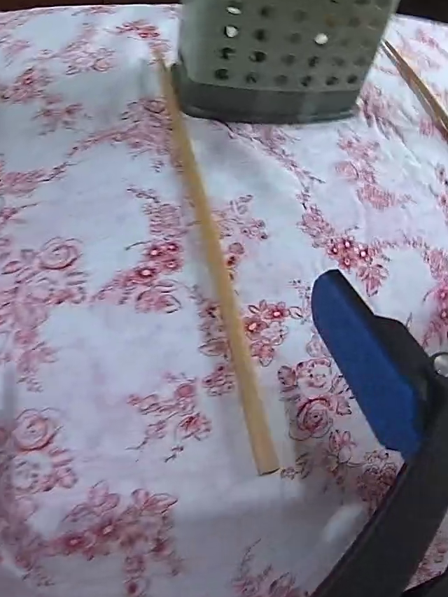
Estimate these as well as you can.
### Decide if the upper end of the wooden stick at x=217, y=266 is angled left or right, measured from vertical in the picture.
Left

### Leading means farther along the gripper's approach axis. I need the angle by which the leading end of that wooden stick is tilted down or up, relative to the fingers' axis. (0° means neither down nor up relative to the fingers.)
30° up

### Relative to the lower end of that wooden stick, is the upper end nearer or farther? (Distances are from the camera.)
Farther

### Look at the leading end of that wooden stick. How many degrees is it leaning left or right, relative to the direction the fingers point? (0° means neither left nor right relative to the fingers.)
8° left

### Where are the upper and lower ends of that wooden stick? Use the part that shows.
x=157, y=58 and x=269, y=473

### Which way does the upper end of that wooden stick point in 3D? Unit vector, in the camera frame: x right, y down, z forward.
(-0.24, -0.88, 0.40)

